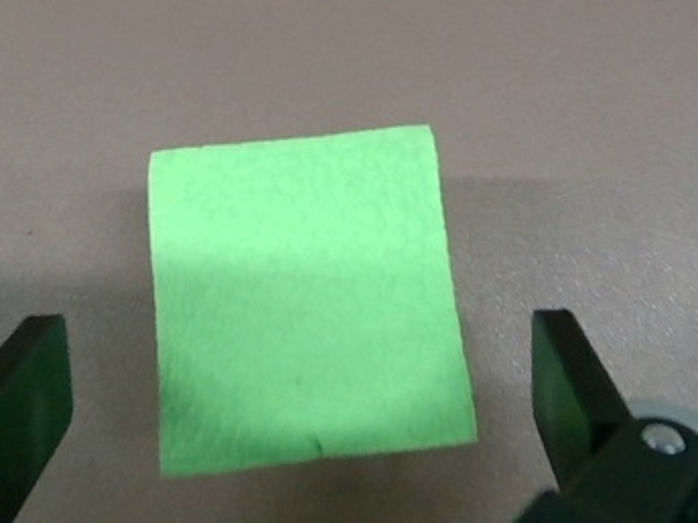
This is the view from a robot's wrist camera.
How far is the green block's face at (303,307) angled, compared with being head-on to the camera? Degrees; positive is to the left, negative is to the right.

7

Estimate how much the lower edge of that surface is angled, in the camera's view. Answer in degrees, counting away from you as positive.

0

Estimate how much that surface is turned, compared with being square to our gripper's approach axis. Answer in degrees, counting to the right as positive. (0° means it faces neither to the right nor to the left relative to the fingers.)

-4

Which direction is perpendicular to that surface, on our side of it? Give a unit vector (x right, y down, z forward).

(-0.07, -0.06, -1.00)

